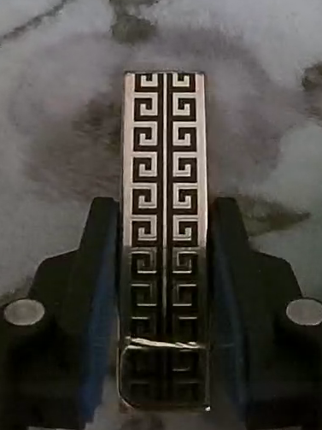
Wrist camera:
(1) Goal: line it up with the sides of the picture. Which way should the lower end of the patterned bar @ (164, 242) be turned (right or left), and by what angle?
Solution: Turn it right by 1°
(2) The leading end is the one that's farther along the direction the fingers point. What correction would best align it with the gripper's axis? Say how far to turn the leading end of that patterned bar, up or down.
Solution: Turn it down by 51°
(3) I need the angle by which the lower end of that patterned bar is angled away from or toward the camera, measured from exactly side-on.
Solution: Toward the camera by 7°
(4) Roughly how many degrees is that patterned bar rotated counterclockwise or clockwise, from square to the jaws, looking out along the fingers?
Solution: Clockwise by 1°
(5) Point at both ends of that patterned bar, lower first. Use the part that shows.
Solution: (162, 411) and (165, 70)
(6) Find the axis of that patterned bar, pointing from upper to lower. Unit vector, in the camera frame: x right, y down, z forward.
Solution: (-0.01, 0.99, -0.15)
